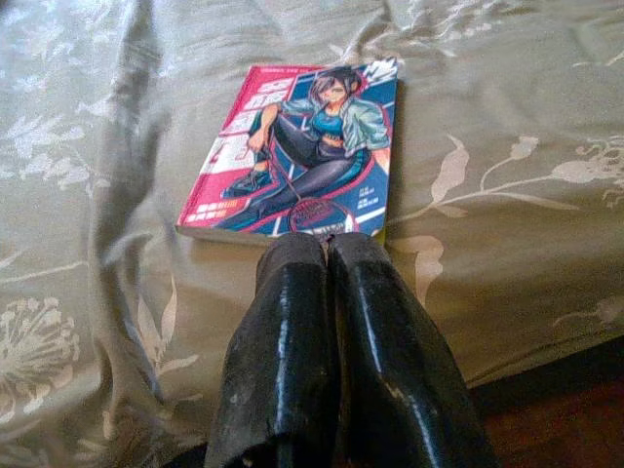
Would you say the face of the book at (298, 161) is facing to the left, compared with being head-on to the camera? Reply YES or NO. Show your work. Normal (right, down, forward): [-0.12, -0.57, -0.81]
Result: YES
